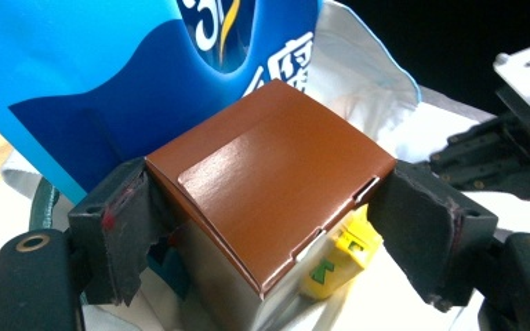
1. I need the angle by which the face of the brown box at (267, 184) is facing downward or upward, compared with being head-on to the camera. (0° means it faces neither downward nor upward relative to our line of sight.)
29 degrees upward.
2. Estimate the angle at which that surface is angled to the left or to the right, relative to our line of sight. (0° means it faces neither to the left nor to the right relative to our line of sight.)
8 degrees to the right.
